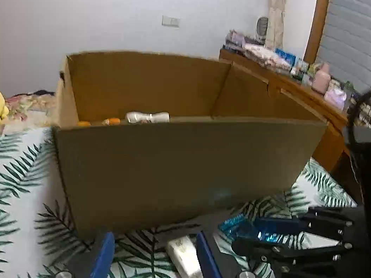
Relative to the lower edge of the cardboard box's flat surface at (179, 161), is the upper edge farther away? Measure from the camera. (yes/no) No
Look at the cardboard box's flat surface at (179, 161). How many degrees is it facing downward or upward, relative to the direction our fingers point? Downward by 33 degrees
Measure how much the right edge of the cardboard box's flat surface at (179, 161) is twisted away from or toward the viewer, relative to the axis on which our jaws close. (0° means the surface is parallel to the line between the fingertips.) Away from the viewer by 19 degrees
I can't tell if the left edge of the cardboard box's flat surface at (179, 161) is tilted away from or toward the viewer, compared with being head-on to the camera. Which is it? Toward the viewer
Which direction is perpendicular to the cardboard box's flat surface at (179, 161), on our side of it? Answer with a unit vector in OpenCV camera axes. x=0.42, y=0.58, z=-0.70
